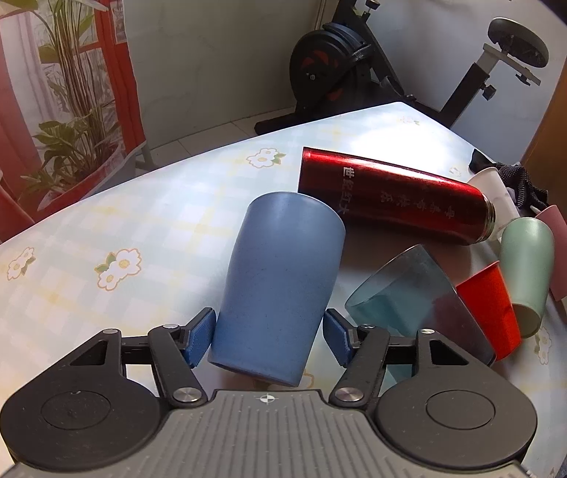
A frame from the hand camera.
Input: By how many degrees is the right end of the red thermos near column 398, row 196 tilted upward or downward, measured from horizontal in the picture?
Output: Downward by 16 degrees
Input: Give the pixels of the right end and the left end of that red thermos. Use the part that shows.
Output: column 493, row 228 and column 298, row 172
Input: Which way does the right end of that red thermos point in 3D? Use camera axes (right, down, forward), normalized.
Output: (0.98, 0.20, 0.01)
